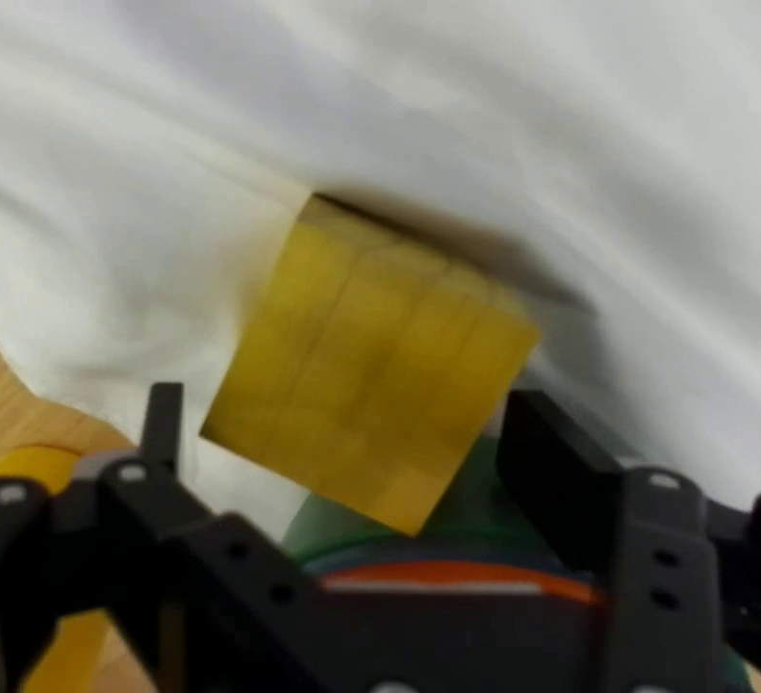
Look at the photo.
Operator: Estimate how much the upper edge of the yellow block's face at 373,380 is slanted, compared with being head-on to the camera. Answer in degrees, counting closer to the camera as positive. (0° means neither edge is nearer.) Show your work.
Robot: Normal (right, down, forward): (-0.02, 0.27, -0.96)
Result: 19
